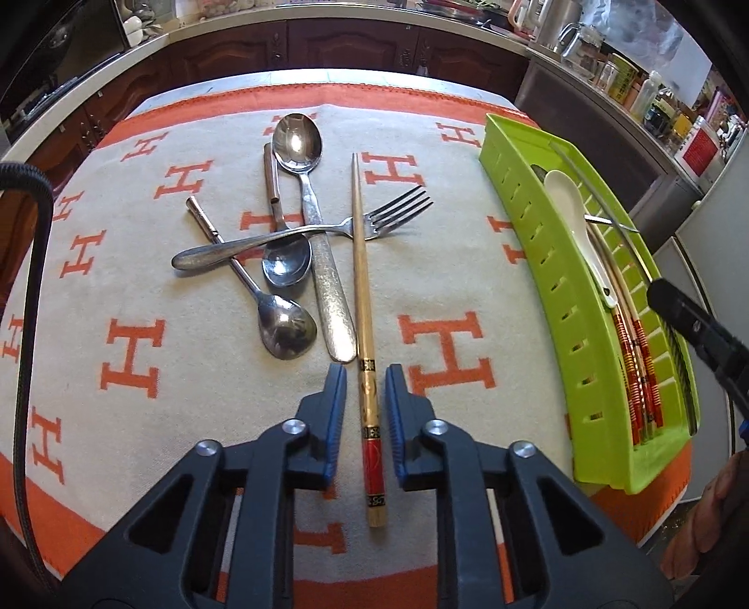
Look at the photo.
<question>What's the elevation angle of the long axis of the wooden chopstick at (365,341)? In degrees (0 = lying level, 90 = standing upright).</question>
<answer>1°</answer>
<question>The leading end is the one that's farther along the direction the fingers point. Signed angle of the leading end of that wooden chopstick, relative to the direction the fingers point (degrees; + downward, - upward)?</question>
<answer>-45</answer>
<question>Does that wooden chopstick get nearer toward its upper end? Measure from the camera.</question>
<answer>no</answer>
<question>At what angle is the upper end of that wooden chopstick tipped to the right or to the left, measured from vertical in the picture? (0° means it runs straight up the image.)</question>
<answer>left by 3°</answer>
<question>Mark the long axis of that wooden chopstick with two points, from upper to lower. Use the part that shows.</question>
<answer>(354,153) and (377,527)</answer>
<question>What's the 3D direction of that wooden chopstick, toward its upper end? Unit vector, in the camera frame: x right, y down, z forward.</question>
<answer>x=-0.07, y=-0.89, z=0.45</answer>
